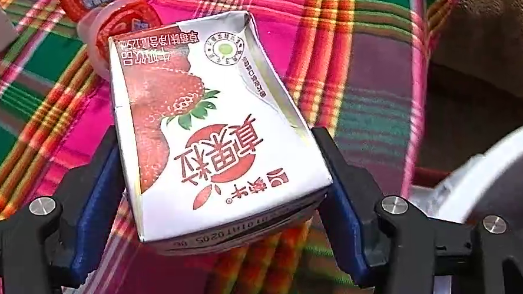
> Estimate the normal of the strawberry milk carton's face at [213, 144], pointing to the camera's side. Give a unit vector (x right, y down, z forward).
x=0.08, y=-0.46, z=-0.88
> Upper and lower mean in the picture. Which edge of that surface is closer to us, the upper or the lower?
the lower edge
